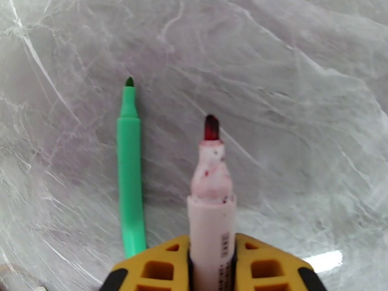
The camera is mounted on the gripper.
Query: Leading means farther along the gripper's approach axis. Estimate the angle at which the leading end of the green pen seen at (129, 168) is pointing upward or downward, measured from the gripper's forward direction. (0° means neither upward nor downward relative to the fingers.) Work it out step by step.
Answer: Ends: upper (131, 77); lower (136, 257)
Axis, lower to upper (right, down, forward): [-0.01, -1.00, 0.02]
Fingers: [0.07, -0.51, 0.85]
Result: Up by 58 degrees.
